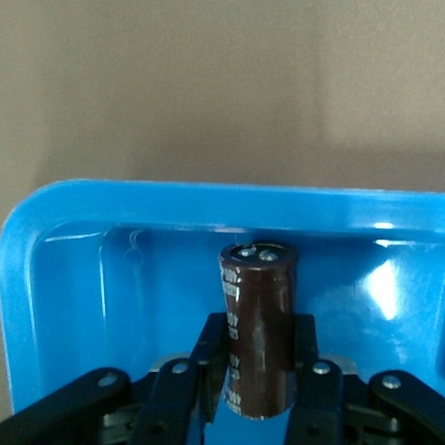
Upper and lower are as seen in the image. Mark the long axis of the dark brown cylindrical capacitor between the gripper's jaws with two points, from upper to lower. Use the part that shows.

(256, 243) and (265, 418)

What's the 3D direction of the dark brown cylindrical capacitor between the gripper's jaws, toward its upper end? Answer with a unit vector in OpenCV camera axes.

(-0.07, -0.96, -0.26)

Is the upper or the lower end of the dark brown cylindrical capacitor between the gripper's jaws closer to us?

The upper end.

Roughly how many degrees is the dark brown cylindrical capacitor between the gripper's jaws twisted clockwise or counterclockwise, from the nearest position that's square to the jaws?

Counterclockwise by 1 degree.

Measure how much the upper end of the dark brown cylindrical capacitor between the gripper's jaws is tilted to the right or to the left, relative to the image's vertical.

To the left by 3 degrees.

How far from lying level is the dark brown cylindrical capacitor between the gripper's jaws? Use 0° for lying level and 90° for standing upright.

2 degrees.

